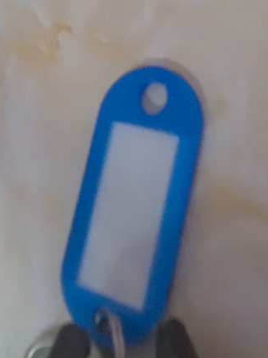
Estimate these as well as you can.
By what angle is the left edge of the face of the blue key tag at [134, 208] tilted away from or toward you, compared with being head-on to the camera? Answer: Away from me by 26 degrees.
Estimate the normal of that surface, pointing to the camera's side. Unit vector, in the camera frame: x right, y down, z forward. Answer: x=-0.44, y=-0.10, z=-0.89
